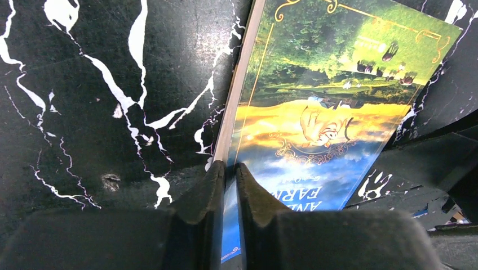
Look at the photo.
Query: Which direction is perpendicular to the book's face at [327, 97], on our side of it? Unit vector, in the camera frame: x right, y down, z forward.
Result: x=0.36, y=0.51, z=-0.78
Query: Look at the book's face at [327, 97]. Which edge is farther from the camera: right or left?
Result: right
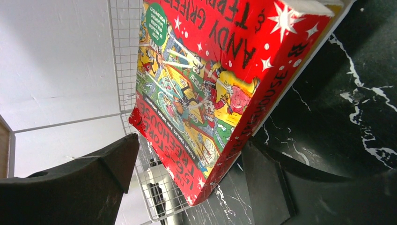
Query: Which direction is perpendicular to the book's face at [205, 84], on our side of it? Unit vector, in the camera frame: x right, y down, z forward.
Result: x=-0.81, y=0.26, z=-0.53
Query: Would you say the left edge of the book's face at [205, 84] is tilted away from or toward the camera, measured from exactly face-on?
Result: away
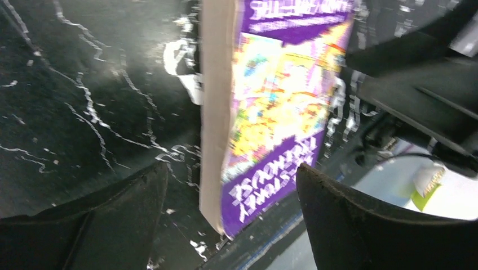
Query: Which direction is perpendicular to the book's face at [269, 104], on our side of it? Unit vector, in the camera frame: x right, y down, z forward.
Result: x=0.64, y=0.39, z=-0.67
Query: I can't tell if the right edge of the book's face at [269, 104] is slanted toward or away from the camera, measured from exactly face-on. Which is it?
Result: away
